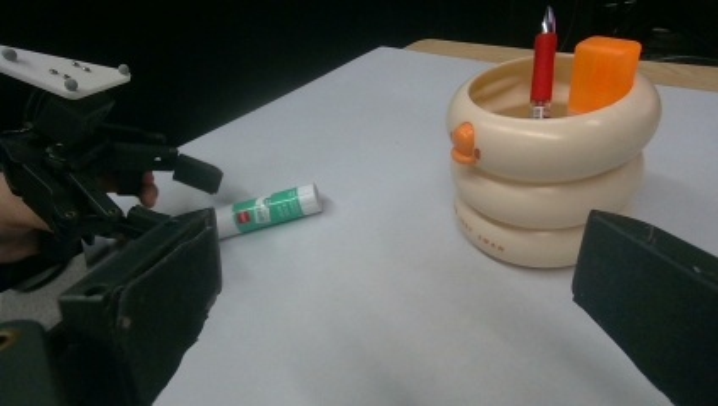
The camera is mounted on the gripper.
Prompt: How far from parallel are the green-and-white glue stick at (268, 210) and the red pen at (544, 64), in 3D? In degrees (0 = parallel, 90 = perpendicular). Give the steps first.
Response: Ends: right (319, 195); left (215, 227)
Axis, left to right (right, down, forward): [0.96, -0.29, -0.02]
Other ends: upper (550, 7); lower (538, 117)
Other axis, lower to upper: [0.08, -0.99, -0.05]
Result: 68°

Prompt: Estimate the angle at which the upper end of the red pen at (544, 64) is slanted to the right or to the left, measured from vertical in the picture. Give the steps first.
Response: Ends: upper (550, 7); lower (538, 117)
Result: Right by 6°

